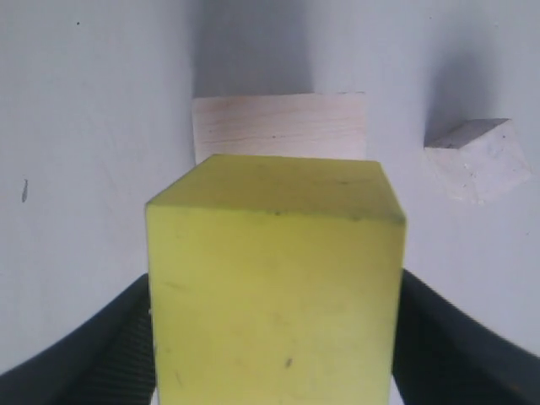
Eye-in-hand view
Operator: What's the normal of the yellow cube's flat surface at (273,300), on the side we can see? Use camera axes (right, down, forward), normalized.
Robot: x=-0.11, y=0.32, z=-0.94
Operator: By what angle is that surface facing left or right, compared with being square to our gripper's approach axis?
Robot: 7 degrees left
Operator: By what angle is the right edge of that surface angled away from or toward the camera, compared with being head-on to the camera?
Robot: 7 degrees toward
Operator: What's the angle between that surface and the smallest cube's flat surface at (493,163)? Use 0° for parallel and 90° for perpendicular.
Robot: 19 degrees
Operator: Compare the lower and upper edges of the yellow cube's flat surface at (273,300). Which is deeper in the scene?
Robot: lower
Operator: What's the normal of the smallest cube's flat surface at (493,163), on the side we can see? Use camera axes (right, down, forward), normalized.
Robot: x=0.17, y=0.16, z=-0.97
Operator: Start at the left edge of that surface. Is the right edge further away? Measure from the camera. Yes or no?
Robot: yes
